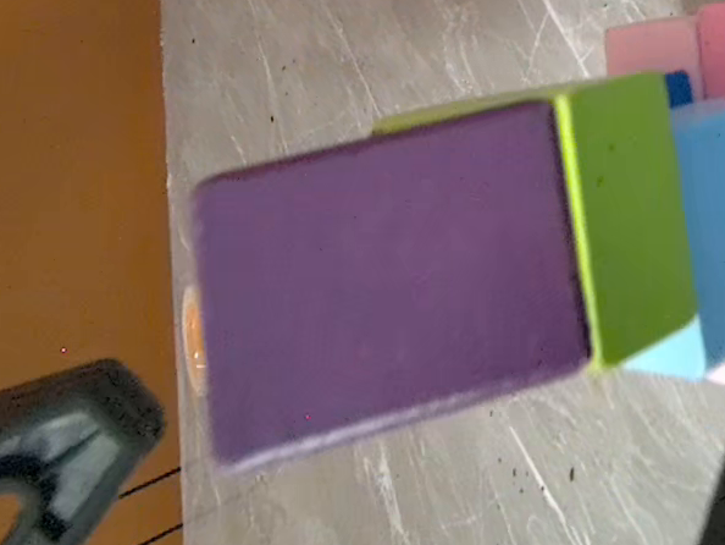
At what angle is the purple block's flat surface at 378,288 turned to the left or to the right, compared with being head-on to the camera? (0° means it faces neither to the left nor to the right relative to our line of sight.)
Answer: 23° to the left
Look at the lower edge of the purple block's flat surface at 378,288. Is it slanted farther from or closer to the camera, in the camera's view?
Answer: farther from the camera
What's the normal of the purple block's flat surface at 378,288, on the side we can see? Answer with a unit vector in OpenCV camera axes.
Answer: x=-0.40, y=0.17, z=-0.90
